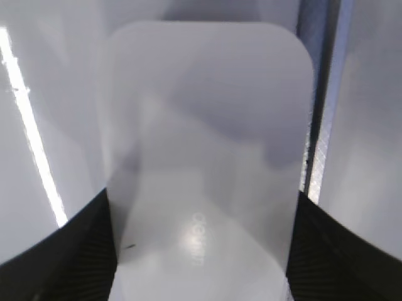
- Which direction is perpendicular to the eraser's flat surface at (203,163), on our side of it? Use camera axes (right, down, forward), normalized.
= [-0.04, 0.36, -0.93]
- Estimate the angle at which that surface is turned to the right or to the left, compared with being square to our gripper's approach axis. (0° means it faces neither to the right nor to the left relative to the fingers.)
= to the left by 4°
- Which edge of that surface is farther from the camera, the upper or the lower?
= the lower edge
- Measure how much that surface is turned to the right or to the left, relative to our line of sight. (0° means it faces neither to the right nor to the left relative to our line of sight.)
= to the left by 2°
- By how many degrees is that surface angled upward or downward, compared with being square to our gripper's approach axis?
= upward by 6°
